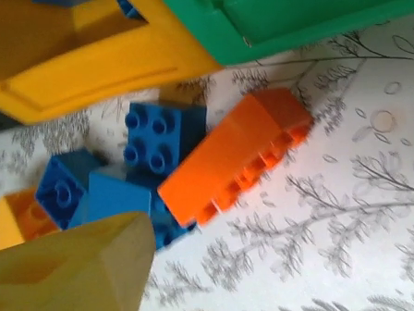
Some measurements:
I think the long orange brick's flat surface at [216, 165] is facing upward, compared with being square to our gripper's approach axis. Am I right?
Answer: yep
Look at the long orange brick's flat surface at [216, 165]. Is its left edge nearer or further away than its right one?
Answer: further away
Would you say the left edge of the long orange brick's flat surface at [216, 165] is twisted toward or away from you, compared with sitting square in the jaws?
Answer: away
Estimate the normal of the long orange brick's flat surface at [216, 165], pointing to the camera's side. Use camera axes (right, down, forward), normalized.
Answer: x=-0.58, y=0.22, z=-0.79
